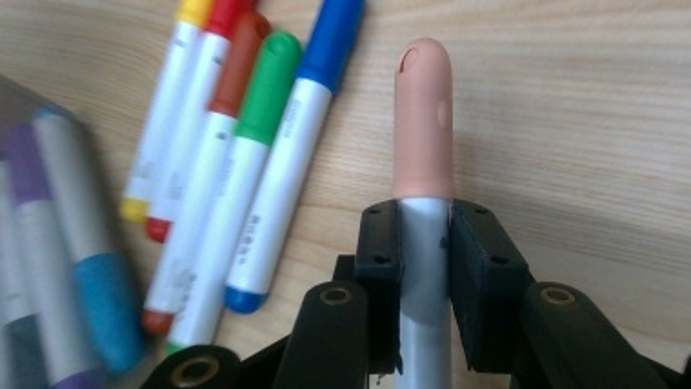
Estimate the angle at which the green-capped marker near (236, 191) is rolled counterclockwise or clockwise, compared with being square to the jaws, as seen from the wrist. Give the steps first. Ends: upper (285, 32); lower (186, 356)
Axis, lower to upper (right, down, forward): (0.27, -0.96, 0.12)
Fingers: (0.09, -0.25, 0.96)
Result: CW by 16 degrees.
